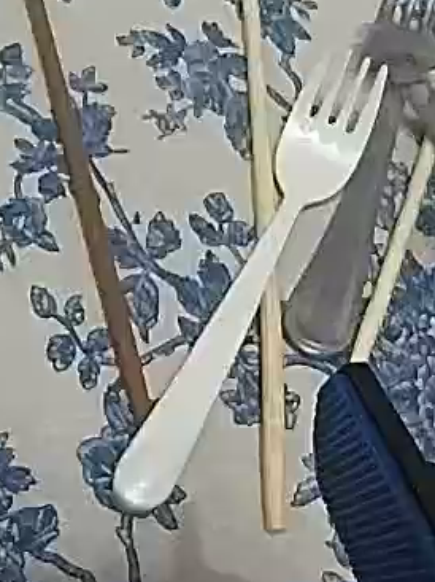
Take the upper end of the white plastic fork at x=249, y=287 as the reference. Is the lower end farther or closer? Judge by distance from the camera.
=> Closer
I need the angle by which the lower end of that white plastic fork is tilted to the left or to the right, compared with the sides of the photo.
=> 28 degrees to the left
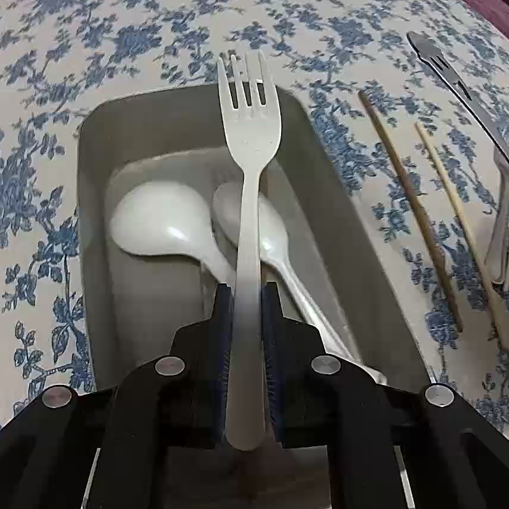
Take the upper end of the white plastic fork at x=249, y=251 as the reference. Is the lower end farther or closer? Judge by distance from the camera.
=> Closer
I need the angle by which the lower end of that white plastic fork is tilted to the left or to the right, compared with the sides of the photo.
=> 1 degree to the left
